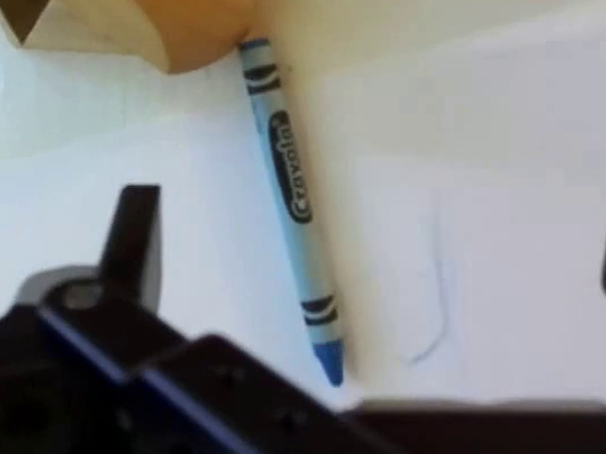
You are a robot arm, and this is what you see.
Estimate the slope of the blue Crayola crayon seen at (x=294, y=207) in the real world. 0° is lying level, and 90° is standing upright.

0°

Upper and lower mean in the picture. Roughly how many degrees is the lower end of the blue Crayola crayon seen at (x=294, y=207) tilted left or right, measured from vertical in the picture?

14° right

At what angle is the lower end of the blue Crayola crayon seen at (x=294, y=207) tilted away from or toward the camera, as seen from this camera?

7° away

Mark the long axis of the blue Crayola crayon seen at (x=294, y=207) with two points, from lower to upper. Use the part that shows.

(x=337, y=384) and (x=252, y=38)

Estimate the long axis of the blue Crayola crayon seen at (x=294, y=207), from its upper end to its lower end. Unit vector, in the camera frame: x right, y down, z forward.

[0.23, 0.96, 0.14]

